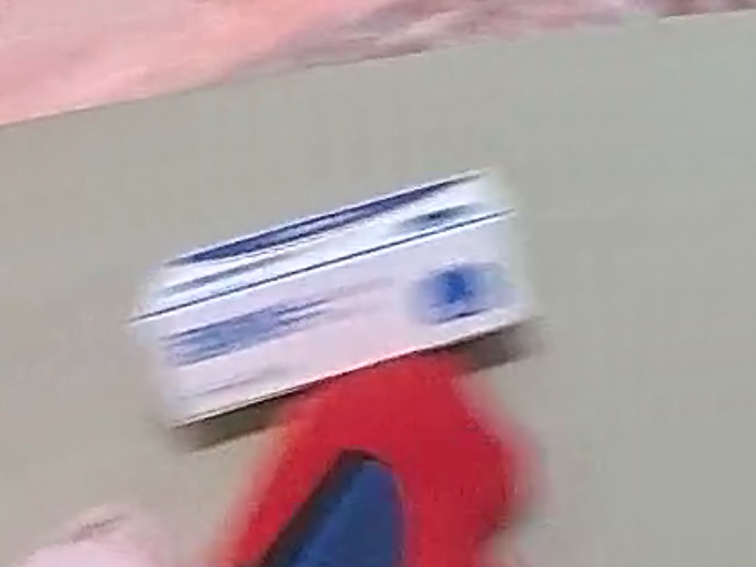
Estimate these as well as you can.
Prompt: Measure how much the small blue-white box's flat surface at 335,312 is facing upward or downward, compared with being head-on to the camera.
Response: 11 degrees down

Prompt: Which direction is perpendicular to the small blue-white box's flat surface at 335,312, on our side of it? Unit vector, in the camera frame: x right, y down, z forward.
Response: [-0.02, 0.17, -0.99]

